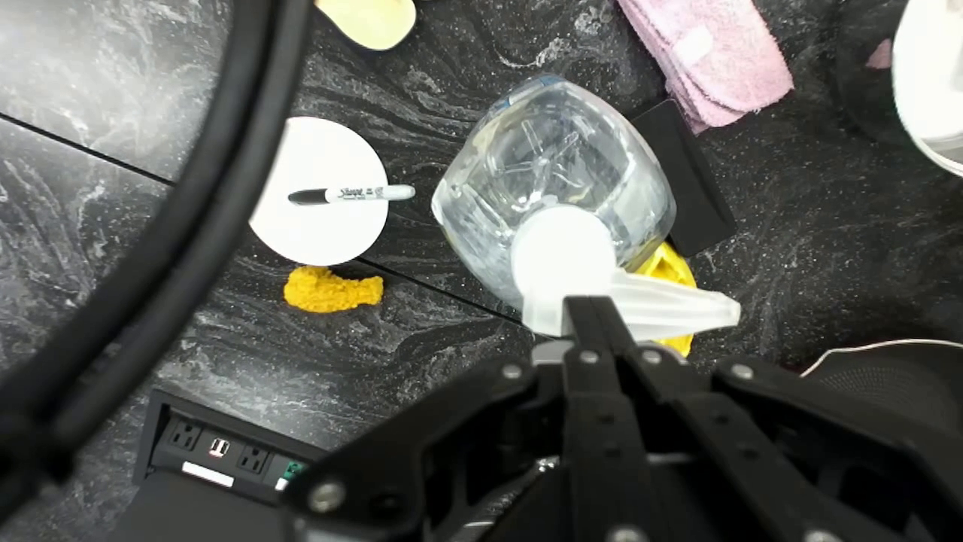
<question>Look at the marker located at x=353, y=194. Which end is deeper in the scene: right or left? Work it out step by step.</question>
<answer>Ends: right x=415, y=191; left x=288, y=198
Axis, left to right (right, down, forward): (0.81, 0.04, -0.58)
Result: Left</answer>
